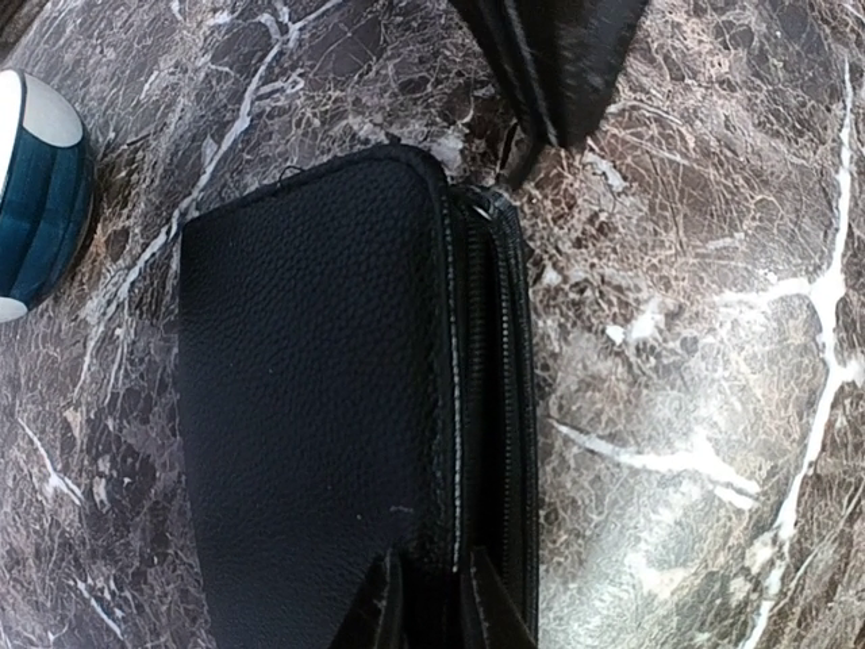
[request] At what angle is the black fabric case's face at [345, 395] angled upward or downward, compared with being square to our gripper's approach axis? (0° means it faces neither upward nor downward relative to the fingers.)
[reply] Up by 27 degrees.
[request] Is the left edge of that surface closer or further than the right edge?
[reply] Further.
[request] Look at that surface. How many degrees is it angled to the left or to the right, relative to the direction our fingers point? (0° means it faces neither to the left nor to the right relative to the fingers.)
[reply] Left by 30 degrees.
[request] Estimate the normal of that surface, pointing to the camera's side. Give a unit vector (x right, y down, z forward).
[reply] [-0.45, -0.05, -0.89]
